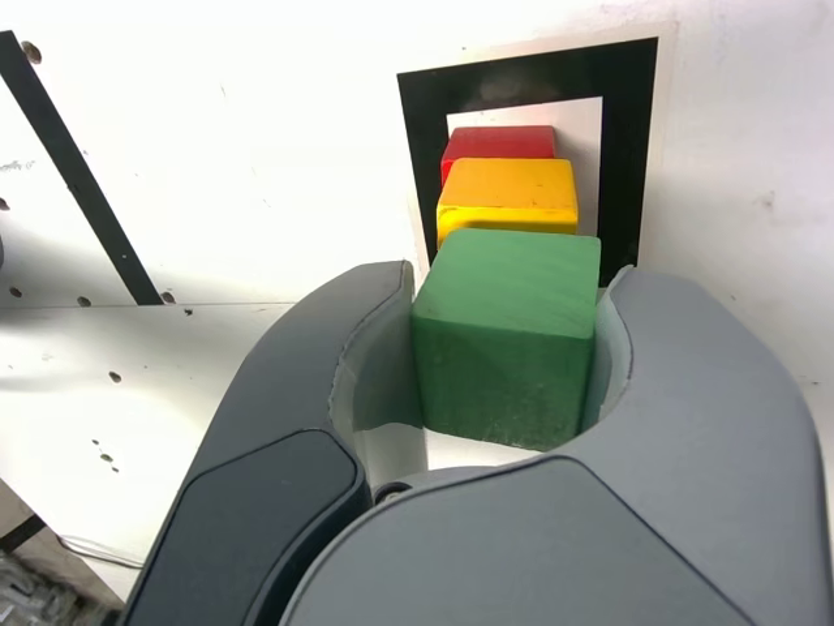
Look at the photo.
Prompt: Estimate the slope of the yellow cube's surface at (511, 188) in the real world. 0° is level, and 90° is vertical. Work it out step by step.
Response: Normal (right, down, forward): (-0.08, -0.77, -0.63)
Up: (-0.19, 0.59, -0.79)
Result: 87°

